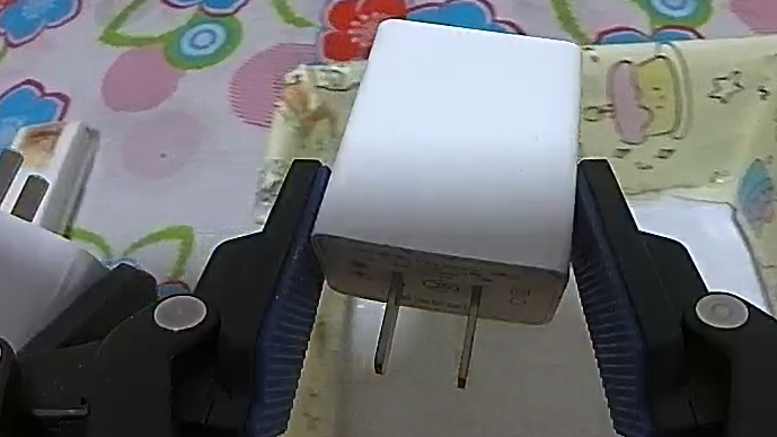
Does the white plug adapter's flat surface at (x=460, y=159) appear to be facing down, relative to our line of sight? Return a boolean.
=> False
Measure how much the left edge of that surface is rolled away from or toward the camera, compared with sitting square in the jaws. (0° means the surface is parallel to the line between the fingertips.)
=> Away by 1°.
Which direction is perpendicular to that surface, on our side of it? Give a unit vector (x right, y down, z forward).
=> x=-0.08, y=-0.43, z=-0.90
